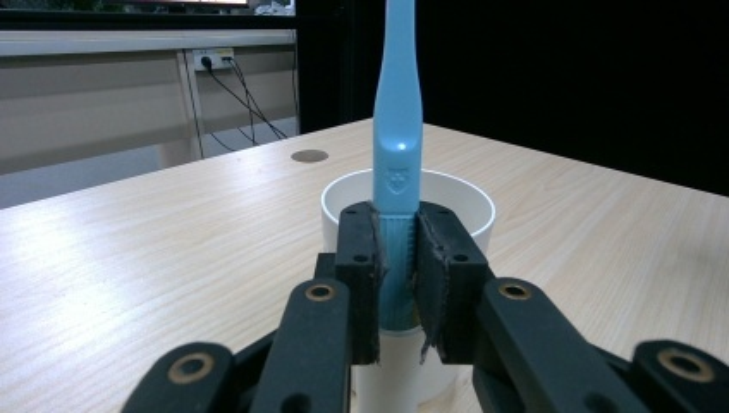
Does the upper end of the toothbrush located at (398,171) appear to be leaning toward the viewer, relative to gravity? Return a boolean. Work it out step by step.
Ends: upper (398,0); lower (397,329)
Axis, lower to upper (right, down, forward): [-0.01, -0.99, -0.16]
Up: [0.03, -0.89, -0.46]
Result: False

